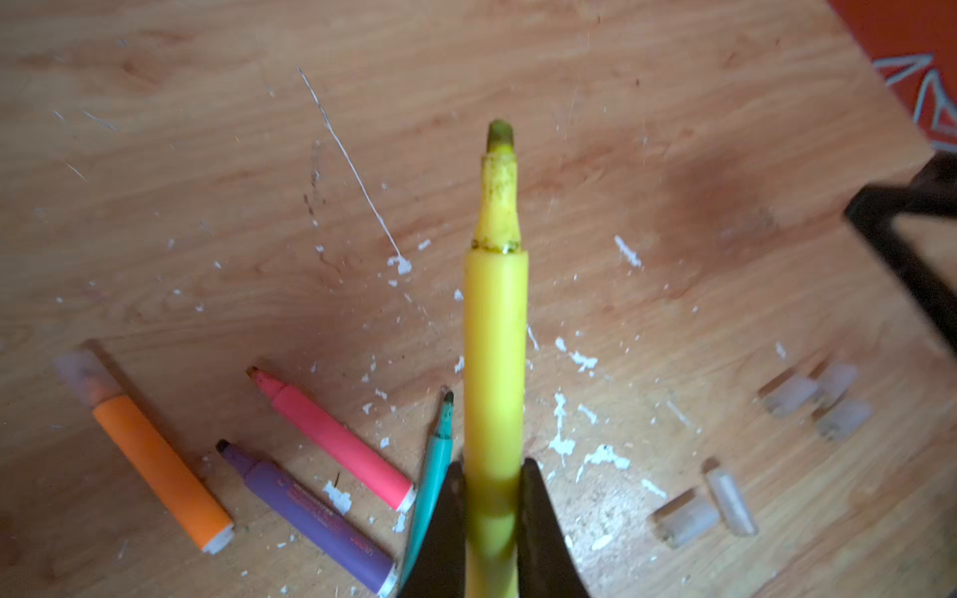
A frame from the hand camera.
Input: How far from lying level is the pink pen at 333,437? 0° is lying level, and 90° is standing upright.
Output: 0°
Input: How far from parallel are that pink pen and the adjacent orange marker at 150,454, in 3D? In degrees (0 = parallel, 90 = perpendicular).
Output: 7°
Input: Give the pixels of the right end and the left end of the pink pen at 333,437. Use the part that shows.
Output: 412,504 and 251,367
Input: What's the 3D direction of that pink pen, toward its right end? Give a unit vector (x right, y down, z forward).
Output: x=0.80, y=0.59, z=-0.06
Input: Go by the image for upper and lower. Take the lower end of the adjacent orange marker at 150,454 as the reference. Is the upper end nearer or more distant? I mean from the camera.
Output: more distant
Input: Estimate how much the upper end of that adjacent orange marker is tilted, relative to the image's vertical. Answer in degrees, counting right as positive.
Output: -39
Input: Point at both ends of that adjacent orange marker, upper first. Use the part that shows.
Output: 68,353 and 225,546
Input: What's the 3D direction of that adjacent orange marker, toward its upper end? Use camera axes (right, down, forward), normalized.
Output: x=-0.73, y=-0.68, z=0.10
